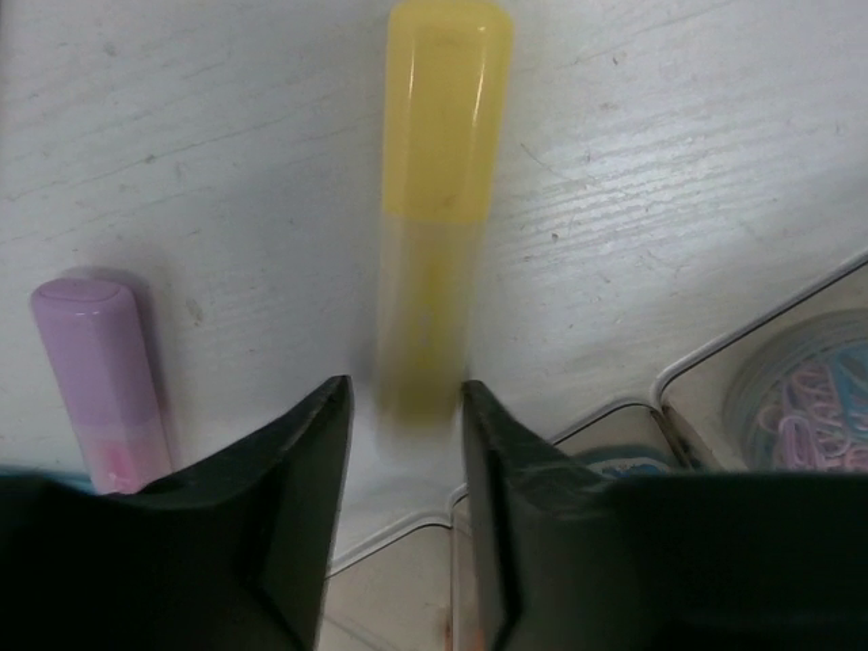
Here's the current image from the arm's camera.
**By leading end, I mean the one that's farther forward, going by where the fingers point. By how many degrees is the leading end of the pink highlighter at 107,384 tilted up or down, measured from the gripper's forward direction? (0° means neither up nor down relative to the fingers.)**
Up by 72°

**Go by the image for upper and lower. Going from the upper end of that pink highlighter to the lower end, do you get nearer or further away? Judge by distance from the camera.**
Further away

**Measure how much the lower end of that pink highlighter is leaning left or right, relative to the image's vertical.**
Right by 15°

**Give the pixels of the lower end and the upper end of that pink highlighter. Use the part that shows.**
136,491 and 78,276

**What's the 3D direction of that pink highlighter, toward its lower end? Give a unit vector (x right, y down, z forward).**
x=-0.12, y=0.84, z=0.53

